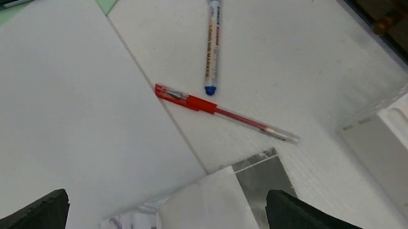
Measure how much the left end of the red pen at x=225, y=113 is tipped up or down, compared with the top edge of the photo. 20 deg up
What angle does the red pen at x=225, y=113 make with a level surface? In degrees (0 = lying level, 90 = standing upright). 3 deg
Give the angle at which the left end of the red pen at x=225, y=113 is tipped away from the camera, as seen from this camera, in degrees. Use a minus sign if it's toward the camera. 1
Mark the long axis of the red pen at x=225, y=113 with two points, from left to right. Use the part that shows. x=154, y=88 and x=299, y=140
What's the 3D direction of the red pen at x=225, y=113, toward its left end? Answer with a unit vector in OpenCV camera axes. [-0.94, -0.34, 0.08]
